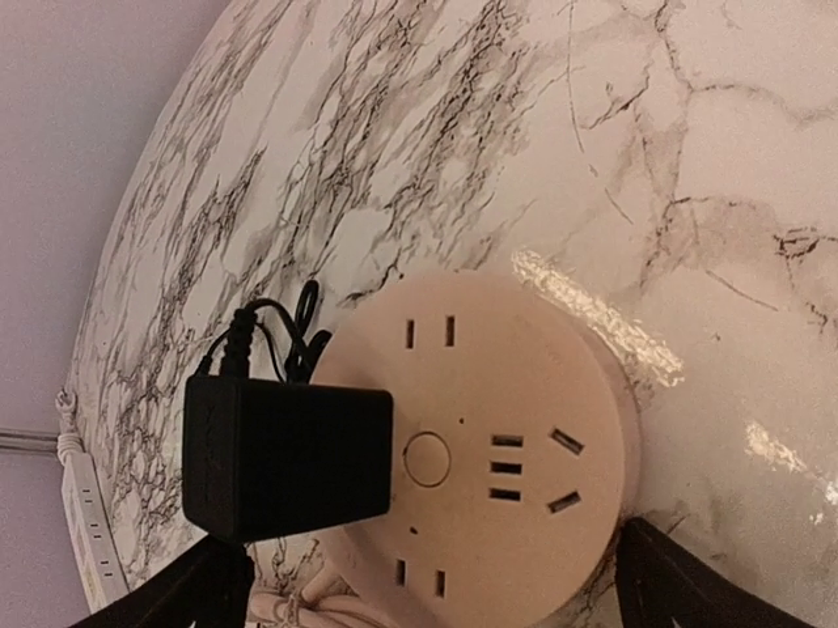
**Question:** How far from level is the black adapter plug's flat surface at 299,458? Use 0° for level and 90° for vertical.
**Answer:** 87 deg

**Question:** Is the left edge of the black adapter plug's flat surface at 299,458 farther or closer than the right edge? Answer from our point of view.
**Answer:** closer

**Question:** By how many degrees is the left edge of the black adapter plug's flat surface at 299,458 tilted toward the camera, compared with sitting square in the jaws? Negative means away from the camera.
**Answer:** 53

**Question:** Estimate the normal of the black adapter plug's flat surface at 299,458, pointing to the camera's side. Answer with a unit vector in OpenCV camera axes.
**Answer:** (0.78, -0.08, -0.62)

